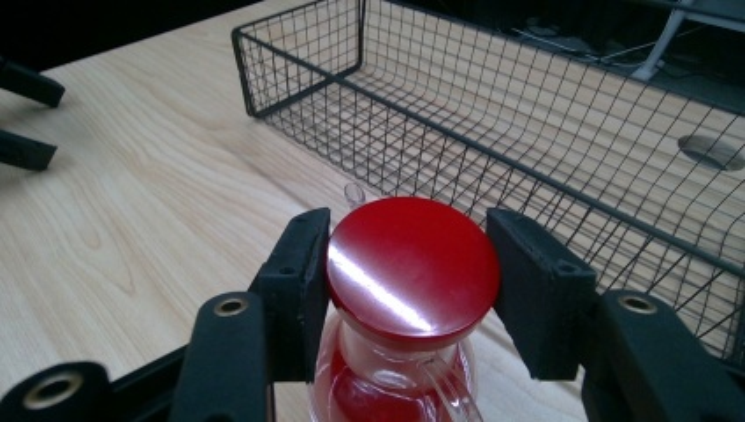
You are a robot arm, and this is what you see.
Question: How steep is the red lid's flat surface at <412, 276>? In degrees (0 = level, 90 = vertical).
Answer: 2°

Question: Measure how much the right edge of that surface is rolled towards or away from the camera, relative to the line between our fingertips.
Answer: away from the camera by 2°

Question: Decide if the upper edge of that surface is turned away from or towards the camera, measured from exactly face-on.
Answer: away from the camera

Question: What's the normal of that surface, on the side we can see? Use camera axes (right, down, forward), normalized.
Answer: (0.04, -0.65, -0.76)

